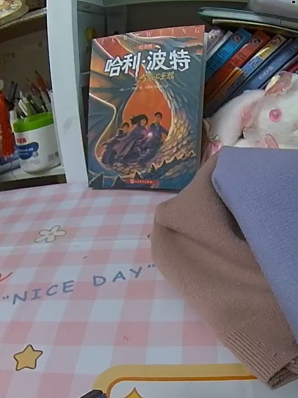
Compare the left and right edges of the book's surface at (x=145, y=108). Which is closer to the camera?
Right
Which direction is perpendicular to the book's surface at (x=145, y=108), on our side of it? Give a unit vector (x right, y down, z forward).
[-0.41, 0.17, -0.90]
